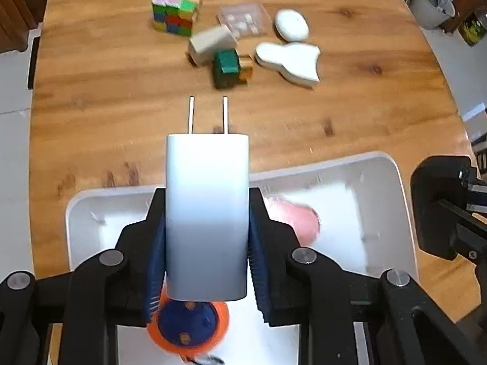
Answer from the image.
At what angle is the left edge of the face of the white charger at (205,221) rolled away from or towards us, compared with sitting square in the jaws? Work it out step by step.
Normal (right, down, forward): (0.09, 0.01, -1.00)
Line between the fingertips: (0.99, -0.01, 0.13)
Result: 2° away
